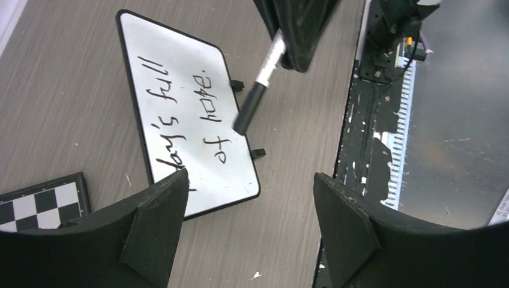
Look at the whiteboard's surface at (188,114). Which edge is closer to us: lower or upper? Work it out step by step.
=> Normal (right, down, forward): x=0.77, y=-0.32, z=-0.55
Result: The lower edge.
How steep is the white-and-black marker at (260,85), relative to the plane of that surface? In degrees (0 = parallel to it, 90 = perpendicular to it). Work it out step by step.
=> Ends: upper (285,32); lower (237,133)
Axis, lower to upper (right, down, forward): x=0.43, y=-0.90, z=0.01
Other normal: x=0.77, y=-0.32, z=-0.55
Result: 38 deg.
